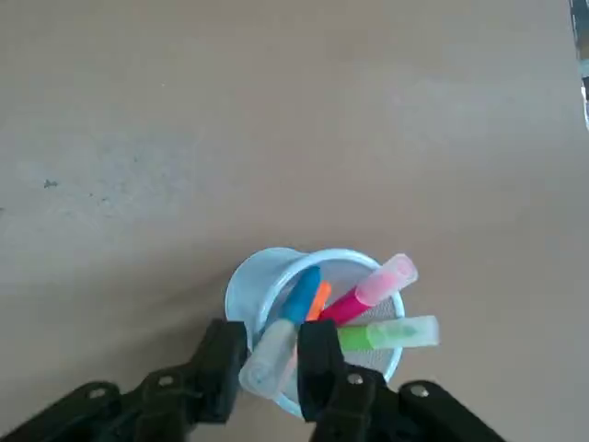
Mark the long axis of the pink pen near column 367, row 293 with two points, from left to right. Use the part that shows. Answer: column 322, row 324 and column 412, row 262
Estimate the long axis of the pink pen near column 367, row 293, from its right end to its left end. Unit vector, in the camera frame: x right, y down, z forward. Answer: x=-0.61, y=0.59, z=0.53
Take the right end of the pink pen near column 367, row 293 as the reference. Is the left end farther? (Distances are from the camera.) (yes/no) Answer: yes
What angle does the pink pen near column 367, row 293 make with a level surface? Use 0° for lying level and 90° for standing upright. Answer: 47°
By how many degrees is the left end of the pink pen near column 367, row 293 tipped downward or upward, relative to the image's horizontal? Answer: down by 34°
